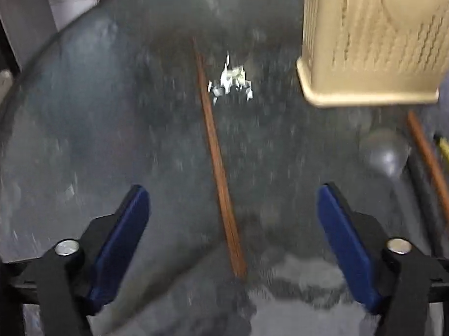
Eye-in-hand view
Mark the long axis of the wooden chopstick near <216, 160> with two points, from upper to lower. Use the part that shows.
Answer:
<195, 40> and <241, 279>
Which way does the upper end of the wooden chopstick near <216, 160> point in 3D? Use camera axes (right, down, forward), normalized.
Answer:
x=-0.17, y=-0.80, z=0.58
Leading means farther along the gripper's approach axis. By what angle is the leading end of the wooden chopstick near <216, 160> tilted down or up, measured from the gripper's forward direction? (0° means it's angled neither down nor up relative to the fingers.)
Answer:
up by 27 degrees
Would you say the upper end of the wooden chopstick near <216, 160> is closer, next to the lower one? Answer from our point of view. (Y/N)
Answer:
N
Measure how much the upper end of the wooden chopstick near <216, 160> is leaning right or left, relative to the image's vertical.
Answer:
left by 11 degrees
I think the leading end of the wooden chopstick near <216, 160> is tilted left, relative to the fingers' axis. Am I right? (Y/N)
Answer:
Y
